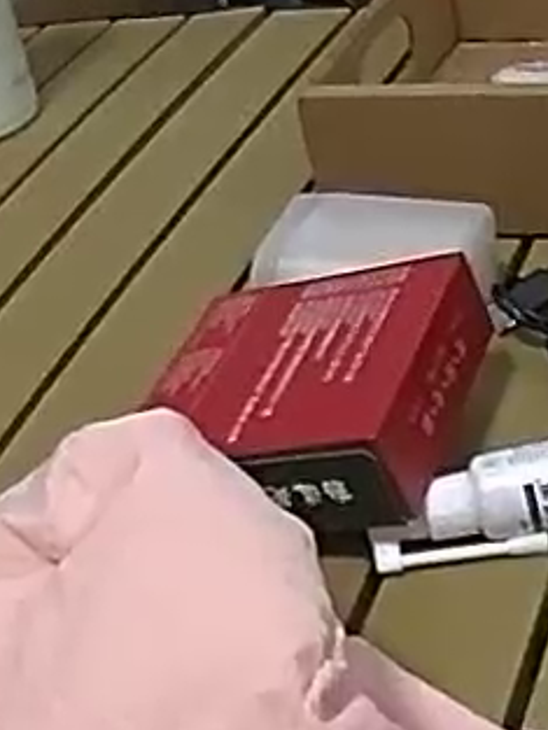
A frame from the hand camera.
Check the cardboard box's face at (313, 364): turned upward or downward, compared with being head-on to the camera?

up

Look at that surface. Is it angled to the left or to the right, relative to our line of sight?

left

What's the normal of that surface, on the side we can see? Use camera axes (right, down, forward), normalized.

x=-0.37, y=-0.78, z=-0.50

